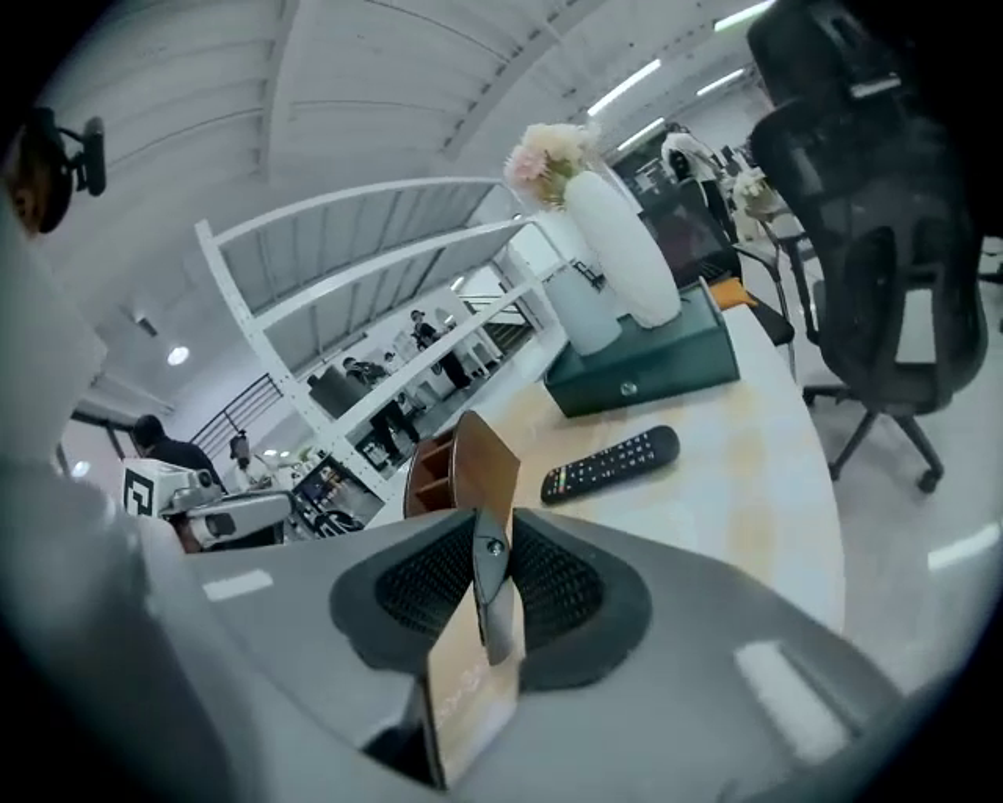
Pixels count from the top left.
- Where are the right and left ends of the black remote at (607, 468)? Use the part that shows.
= (678, 438) and (539, 492)
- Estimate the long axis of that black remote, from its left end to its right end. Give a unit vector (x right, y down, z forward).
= (0.70, -0.46, -0.55)
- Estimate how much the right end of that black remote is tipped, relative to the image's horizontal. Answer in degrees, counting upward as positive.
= 21
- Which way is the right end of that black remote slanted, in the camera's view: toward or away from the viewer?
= Toward
